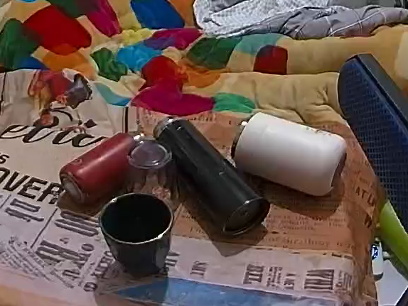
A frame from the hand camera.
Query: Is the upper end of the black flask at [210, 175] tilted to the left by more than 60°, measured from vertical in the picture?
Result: No
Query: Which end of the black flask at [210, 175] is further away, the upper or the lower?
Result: Upper
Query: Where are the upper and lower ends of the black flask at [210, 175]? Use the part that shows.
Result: [170, 117] and [251, 230]
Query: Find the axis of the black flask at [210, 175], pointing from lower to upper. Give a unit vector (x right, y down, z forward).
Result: (-0.44, -0.63, 0.64)
